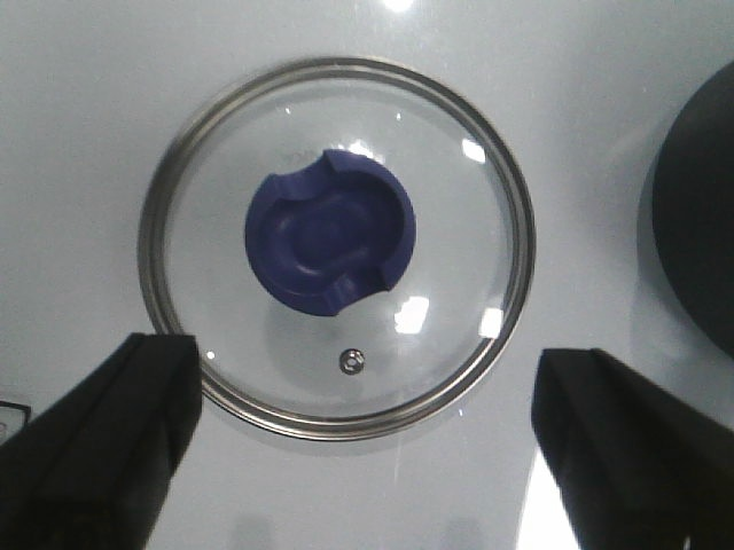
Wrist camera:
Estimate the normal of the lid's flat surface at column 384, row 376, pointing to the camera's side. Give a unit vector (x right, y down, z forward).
[-0.02, -0.04, -1.00]

